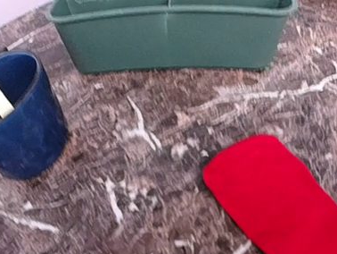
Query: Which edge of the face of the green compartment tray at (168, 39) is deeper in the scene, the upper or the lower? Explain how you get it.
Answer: Normal (right, down, forward): x=-0.03, y=0.86, z=-0.51
Result: the lower edge
